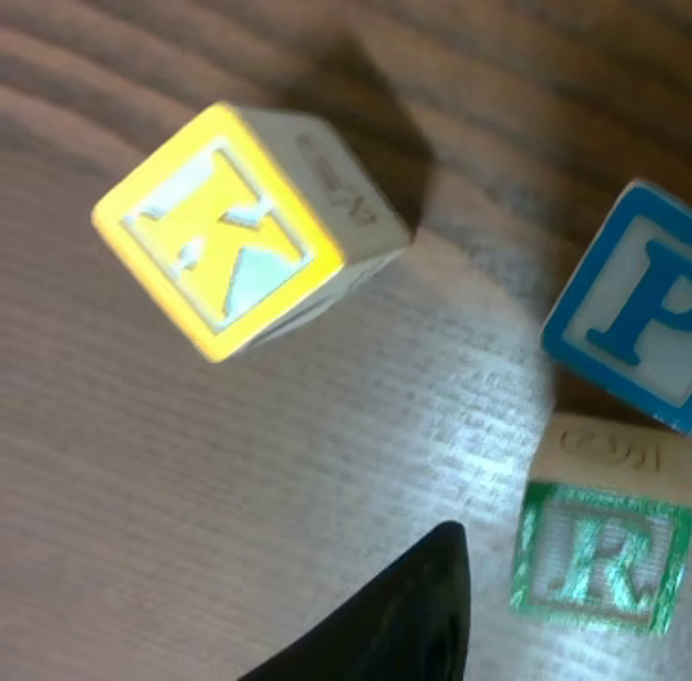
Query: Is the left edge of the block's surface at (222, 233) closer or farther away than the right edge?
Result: Farther away.
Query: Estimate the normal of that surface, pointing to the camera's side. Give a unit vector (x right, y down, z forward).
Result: [-0.41, 0.25, -0.88]
